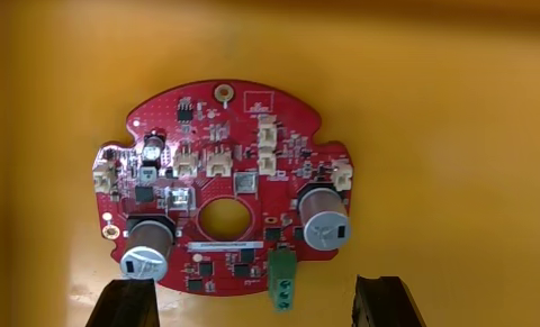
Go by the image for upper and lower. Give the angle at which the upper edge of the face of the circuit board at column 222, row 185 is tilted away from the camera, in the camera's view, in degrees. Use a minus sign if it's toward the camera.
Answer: -33
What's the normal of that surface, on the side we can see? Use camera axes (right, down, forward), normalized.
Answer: x=0.07, y=0.50, z=-0.86
